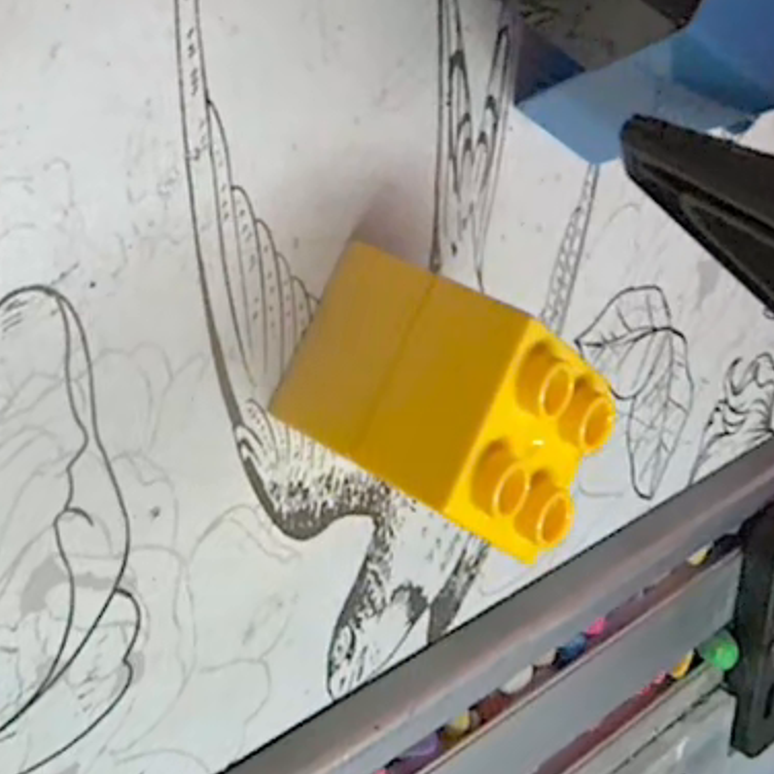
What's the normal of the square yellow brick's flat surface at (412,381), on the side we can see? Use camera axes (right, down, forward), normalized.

[-0.51, -0.22, -0.83]

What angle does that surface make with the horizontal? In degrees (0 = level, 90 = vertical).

88 degrees.

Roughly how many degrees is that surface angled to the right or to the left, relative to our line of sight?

Left by 31 degrees.

